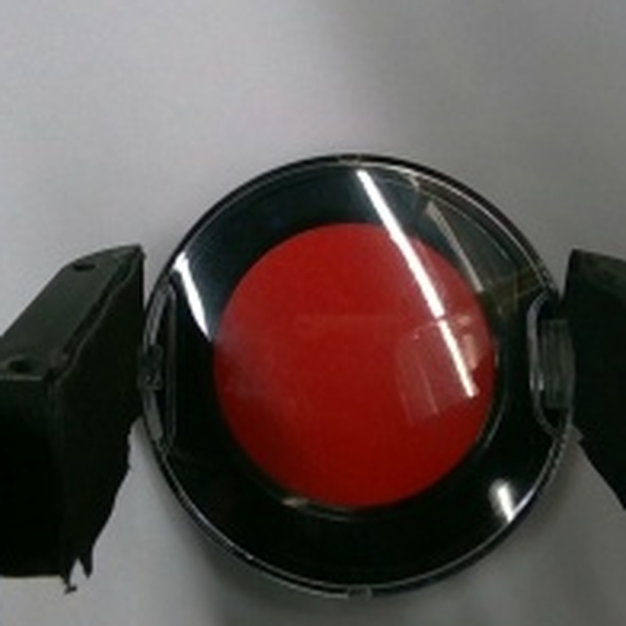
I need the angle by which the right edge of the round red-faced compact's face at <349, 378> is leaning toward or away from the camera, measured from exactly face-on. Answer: Away by 4 deg
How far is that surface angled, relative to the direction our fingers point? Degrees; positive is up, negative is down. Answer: 27
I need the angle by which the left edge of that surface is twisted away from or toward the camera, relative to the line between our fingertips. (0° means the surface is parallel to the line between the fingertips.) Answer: Away by 2 deg
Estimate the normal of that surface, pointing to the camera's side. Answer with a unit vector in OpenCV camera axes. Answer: [0.01, -0.06, -1.00]
